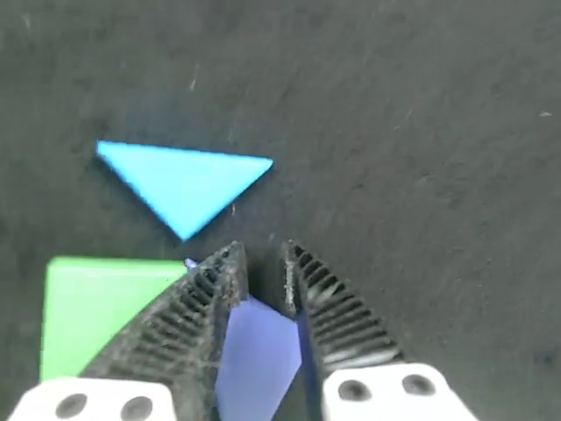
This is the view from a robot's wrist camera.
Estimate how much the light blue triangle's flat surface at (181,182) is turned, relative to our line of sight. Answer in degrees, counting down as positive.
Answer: 1
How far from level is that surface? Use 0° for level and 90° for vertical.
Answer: 3 deg
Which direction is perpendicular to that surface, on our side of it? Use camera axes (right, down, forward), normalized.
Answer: [0.29, 0.08, -0.95]
